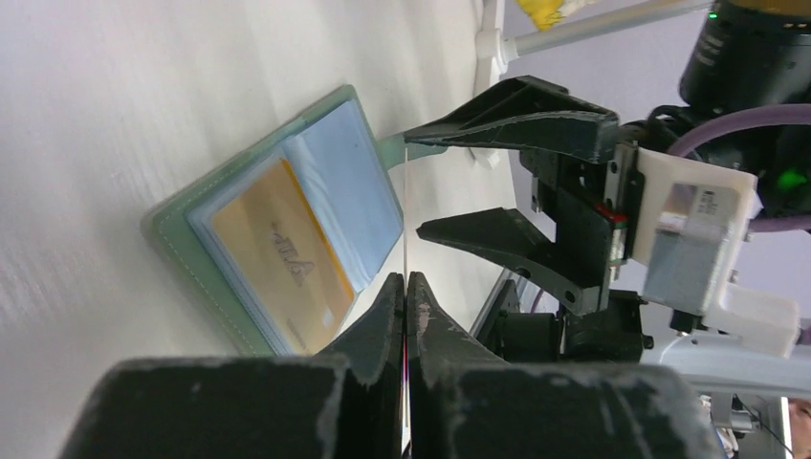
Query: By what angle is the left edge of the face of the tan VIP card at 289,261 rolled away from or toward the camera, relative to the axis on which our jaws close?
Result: toward by 64 degrees
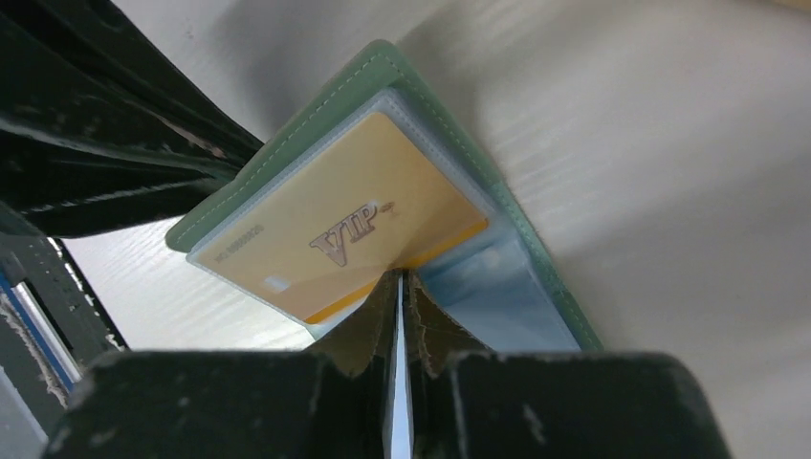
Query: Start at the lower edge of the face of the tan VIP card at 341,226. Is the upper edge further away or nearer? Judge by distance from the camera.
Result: nearer
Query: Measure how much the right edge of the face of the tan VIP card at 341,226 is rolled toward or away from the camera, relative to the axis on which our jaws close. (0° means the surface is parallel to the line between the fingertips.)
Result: away by 3 degrees
